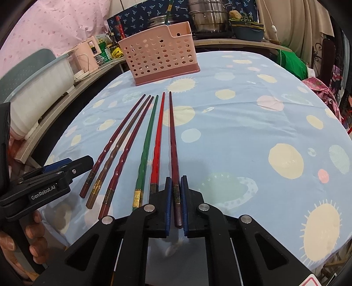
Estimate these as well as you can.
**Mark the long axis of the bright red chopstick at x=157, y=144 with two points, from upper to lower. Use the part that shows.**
x=164, y=92 and x=153, y=197

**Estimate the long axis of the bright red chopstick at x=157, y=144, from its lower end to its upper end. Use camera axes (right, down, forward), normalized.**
(-0.01, -0.72, 0.69)

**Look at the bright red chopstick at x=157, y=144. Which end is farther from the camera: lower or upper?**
upper

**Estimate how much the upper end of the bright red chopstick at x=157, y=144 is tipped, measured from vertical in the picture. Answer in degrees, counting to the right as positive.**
6

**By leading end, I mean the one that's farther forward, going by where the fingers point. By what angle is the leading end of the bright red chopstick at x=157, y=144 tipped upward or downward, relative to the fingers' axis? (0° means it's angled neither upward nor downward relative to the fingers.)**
34 degrees up

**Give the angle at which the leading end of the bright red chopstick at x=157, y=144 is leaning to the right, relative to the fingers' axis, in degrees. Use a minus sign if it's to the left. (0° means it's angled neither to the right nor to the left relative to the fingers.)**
-1

